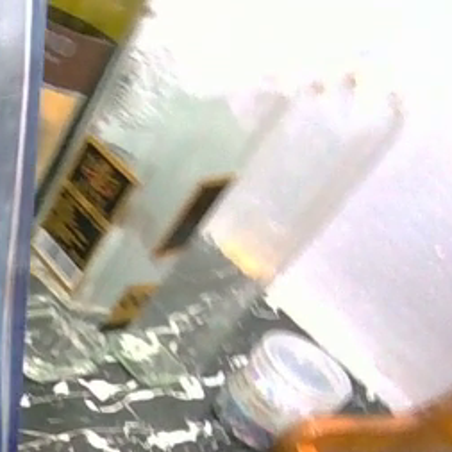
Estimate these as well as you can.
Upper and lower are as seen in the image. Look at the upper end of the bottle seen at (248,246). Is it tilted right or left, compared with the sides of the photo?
right
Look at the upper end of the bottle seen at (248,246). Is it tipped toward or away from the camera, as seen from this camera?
toward
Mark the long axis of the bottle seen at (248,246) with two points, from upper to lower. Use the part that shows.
(373,82) and (144,383)
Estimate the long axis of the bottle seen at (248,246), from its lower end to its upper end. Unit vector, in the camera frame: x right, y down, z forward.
[0.50, -0.76, -0.42]
